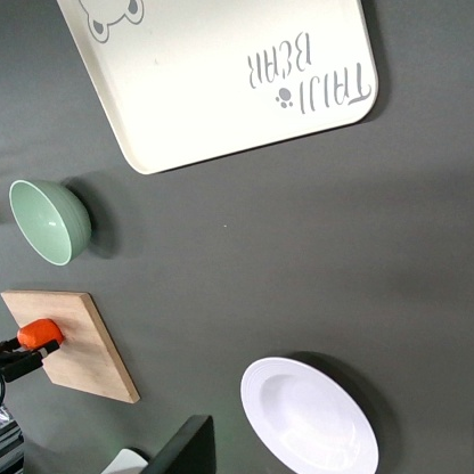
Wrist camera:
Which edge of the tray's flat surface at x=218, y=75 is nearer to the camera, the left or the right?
Right
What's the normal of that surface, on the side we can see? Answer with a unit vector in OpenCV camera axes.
x=-0.67, y=0.34, z=-0.66
